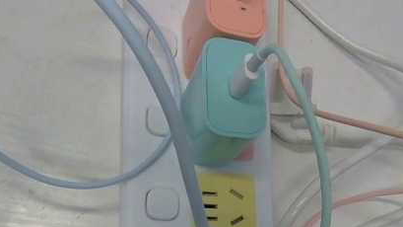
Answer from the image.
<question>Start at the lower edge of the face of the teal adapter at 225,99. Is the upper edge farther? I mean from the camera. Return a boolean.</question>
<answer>true</answer>
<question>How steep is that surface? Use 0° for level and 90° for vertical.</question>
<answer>3°</answer>
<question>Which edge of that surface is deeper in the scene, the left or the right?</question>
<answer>the right edge</answer>
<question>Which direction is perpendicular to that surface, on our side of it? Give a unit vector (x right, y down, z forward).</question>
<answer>x=0.24, y=-0.35, z=-0.91</answer>
